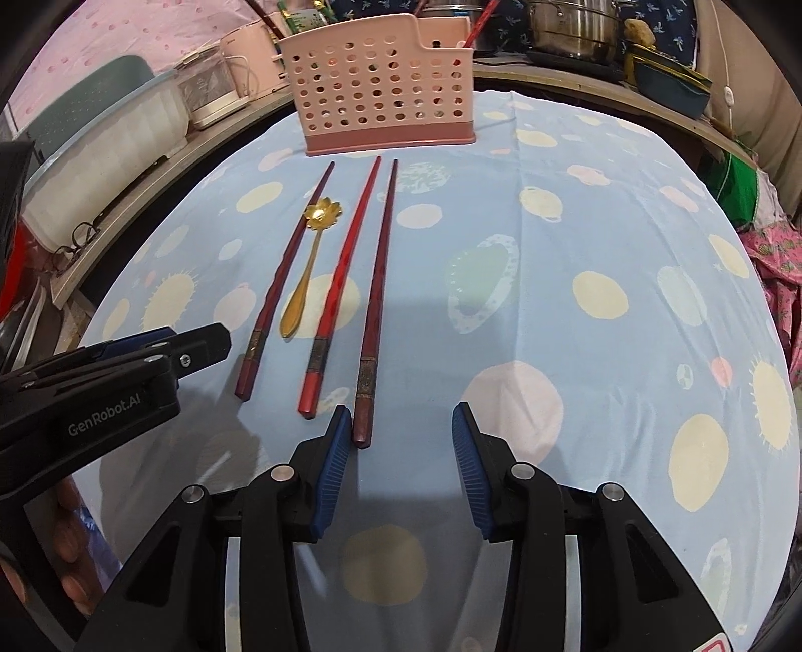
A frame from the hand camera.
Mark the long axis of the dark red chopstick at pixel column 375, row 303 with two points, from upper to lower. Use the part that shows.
column 396, row 159 and column 360, row 448
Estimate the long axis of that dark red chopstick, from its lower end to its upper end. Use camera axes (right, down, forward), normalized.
x=0.05, y=-0.82, z=0.57
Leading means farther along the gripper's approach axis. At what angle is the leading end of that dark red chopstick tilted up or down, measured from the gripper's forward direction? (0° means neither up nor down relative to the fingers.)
up by 43°
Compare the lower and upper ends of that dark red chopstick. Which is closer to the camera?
the lower end
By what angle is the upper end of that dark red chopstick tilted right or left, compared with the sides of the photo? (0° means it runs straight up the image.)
right by 7°
